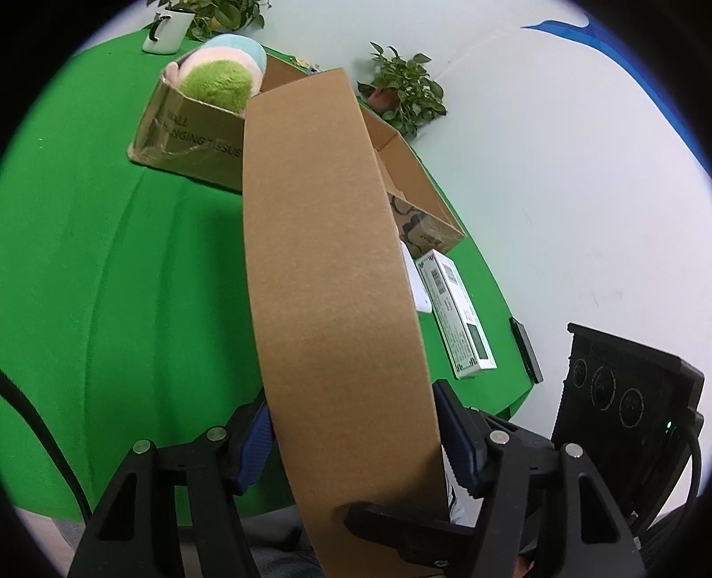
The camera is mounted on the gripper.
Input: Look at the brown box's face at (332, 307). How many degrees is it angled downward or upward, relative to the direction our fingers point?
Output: 20 degrees up
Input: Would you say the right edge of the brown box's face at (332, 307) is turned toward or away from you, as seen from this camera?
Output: toward
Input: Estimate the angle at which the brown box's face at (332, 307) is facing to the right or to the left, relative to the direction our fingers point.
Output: 8 degrees left
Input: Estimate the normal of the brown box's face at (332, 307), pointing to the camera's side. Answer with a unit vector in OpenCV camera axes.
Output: x=-0.13, y=-0.14, z=-0.98
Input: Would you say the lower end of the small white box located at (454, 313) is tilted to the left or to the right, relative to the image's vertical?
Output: right
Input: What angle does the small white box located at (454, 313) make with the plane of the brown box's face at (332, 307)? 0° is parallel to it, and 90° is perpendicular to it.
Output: 20 degrees
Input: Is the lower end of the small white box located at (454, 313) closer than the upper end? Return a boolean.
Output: true
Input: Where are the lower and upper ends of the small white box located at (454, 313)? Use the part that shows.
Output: (474, 376) and (430, 250)
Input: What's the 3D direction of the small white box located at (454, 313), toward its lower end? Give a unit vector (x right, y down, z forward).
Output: x=0.18, y=0.85, z=-0.49
